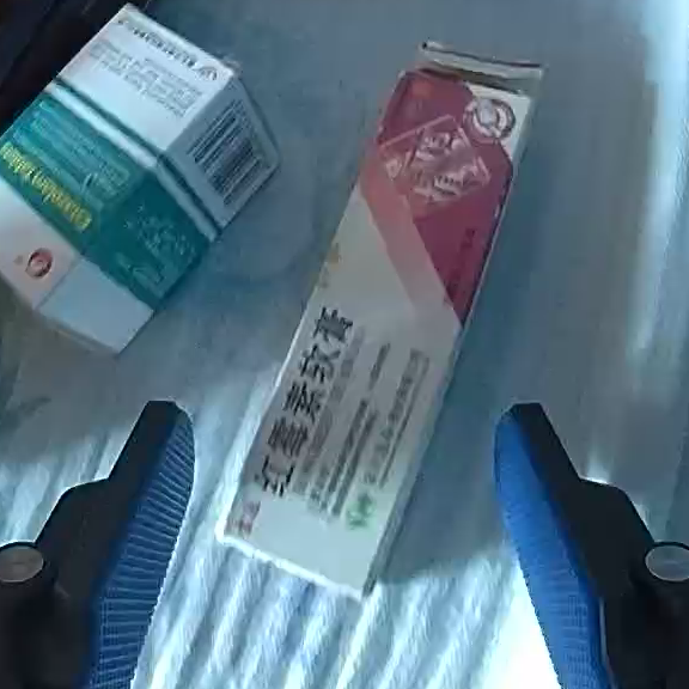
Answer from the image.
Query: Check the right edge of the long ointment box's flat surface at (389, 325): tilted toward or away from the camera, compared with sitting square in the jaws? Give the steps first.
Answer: Normal (right, down, forward): (-0.16, -0.23, -0.96)
Line between the fingertips: (1.00, 0.00, 0.01)
Result: toward the camera
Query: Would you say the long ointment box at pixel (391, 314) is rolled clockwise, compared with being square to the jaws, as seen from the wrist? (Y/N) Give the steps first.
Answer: Ends: upper (481, 49); lower (294, 576)
Axis, lower to upper (right, down, forward): (0.34, -0.93, 0.16)
Fingers: (0.00, -0.40, 0.91)
Result: Y
